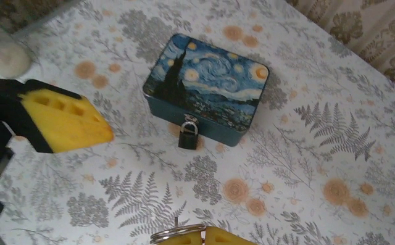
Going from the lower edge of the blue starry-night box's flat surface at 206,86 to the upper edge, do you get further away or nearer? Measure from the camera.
Further away.
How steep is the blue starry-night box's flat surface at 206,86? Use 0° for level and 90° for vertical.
1 degree.
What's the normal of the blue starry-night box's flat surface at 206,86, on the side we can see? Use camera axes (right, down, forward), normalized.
[0.04, -0.40, -0.92]
